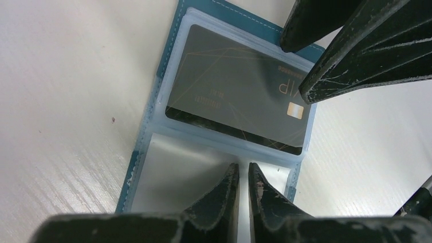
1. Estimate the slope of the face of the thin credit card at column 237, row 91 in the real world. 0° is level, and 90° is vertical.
1 degree
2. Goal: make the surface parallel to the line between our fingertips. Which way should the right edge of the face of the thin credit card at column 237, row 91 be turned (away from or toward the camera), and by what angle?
turn it toward the camera by 20 degrees
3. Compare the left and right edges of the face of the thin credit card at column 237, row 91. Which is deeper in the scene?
the right edge
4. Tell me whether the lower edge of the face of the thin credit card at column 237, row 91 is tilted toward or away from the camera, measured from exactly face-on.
toward the camera
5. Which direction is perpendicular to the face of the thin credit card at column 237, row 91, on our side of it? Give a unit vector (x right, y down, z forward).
x=0.22, y=-0.08, z=-0.97
